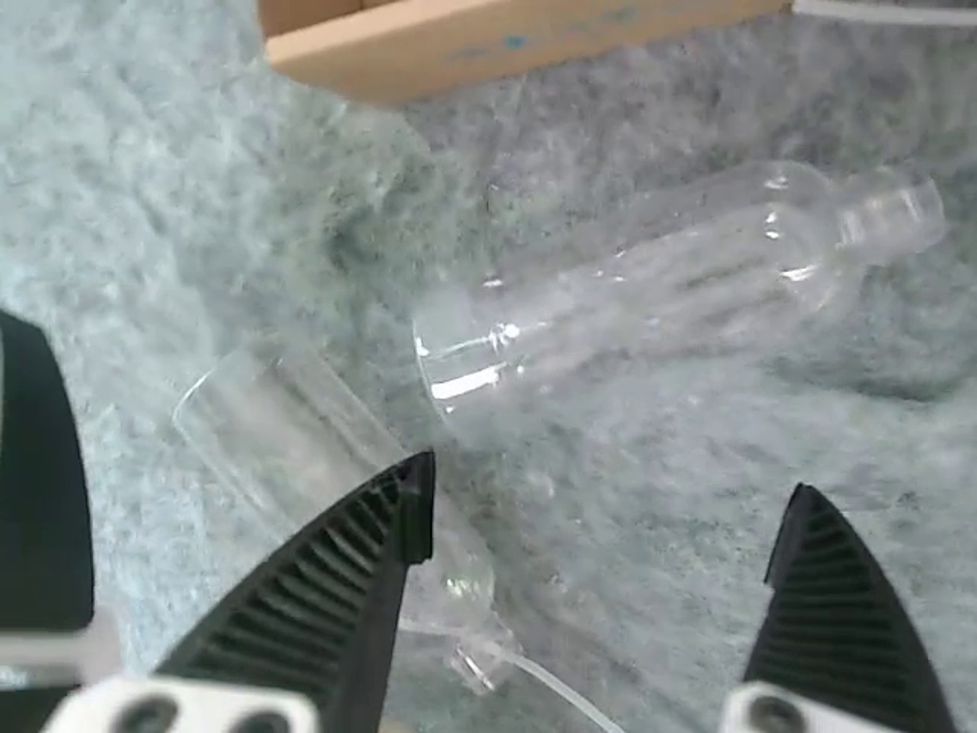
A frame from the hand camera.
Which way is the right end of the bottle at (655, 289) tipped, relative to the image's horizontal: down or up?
up
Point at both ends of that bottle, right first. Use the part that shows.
(934, 181) and (423, 379)
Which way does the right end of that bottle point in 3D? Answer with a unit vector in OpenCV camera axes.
(0.88, -0.33, -0.35)
